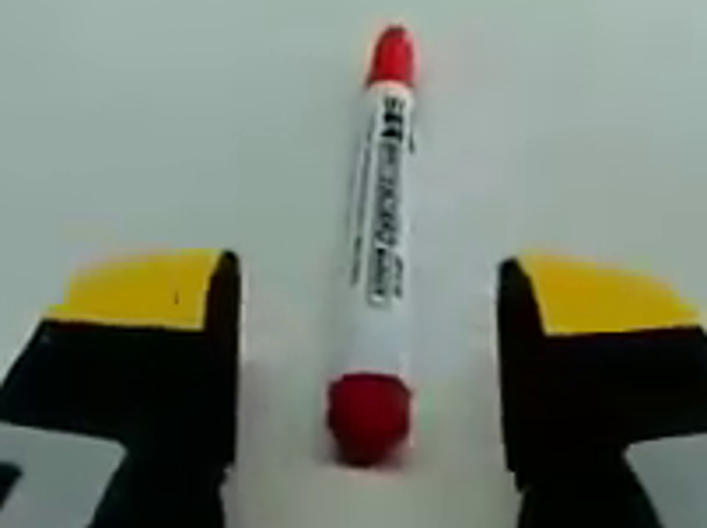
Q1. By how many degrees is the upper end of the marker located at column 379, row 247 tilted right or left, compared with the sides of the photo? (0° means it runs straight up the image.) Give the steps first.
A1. Ends: upper column 392, row 25; lower column 363, row 464
Result: 4 degrees right

